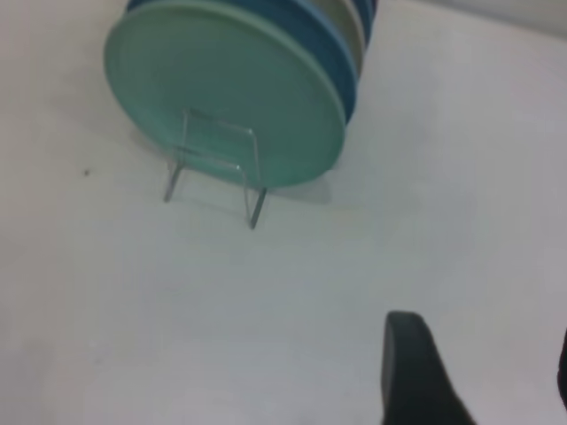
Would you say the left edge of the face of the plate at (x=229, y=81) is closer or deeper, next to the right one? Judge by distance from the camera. deeper
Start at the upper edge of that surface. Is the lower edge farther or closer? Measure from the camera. farther
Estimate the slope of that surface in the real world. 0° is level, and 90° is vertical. 88°
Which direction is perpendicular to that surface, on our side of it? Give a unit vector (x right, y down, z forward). x=-0.28, y=0.85, z=-0.45
